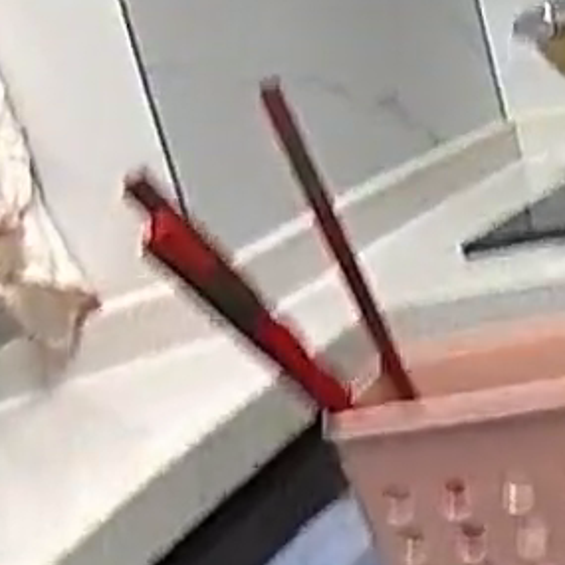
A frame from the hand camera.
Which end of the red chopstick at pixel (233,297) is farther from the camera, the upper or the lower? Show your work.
Ends: upper (121,184); lower (345,411)
Axis, lower to upper (right, down, forward): (-0.67, -0.72, -0.20)
Result: lower
